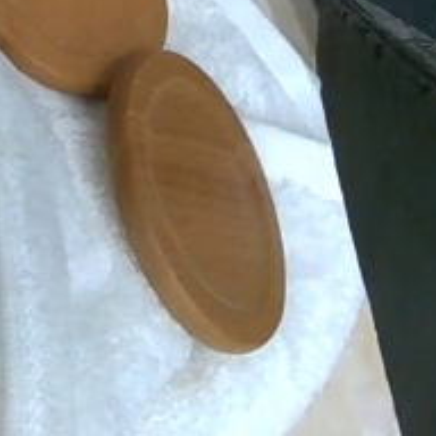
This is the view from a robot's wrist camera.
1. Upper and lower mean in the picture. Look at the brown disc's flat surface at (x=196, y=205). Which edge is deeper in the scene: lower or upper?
Upper.
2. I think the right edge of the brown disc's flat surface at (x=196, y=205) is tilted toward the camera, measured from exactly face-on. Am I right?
No.
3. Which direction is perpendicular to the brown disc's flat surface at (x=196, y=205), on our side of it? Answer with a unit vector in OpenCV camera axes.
x=0.84, y=-0.29, z=-0.46
